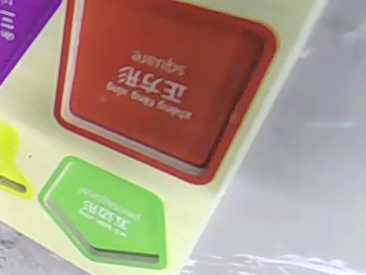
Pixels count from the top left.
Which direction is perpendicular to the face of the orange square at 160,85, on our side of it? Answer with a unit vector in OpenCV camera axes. x=-0.48, y=0.55, z=-0.68
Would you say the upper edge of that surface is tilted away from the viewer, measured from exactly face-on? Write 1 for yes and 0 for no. 0
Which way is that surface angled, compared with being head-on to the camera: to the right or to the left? left
